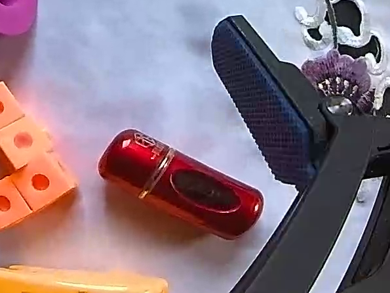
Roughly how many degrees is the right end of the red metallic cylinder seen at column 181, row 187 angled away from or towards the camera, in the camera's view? away from the camera by 7 degrees
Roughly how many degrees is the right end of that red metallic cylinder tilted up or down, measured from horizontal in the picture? down by 27 degrees
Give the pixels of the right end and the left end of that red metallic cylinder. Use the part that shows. column 256, row 221 and column 108, row 147
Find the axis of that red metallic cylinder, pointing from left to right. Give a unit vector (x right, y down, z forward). [0.87, 0.49, 0.09]
